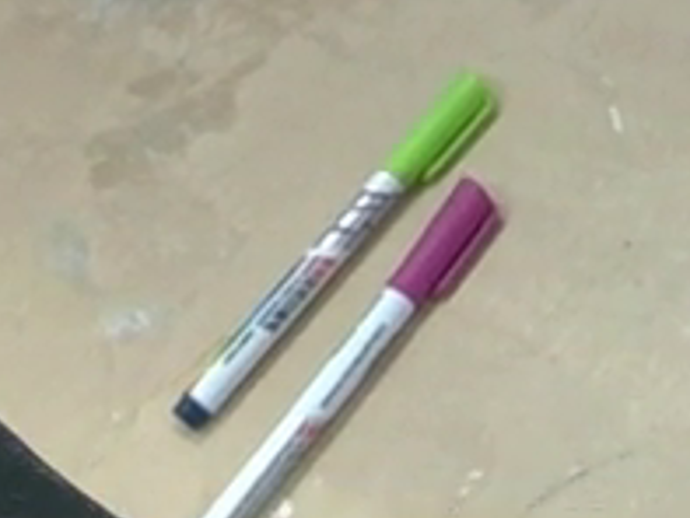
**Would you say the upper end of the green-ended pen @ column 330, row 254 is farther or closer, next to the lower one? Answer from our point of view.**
farther

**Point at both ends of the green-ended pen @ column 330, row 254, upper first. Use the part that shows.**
column 485, row 81 and column 181, row 420

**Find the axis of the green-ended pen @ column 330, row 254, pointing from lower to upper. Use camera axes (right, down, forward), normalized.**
[0.64, -0.75, 0.19]

